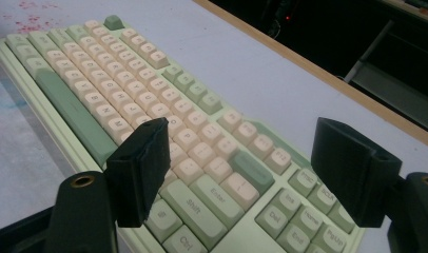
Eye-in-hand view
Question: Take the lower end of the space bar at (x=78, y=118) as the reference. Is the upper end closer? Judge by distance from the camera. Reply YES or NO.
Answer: NO

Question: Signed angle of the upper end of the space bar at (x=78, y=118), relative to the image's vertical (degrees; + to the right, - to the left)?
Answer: -38

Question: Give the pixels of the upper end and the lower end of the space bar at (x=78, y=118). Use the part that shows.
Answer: (x=40, y=70) and (x=111, y=160)

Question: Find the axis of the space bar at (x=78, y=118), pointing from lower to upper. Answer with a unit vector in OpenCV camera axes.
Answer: (-0.69, -0.61, 0.39)

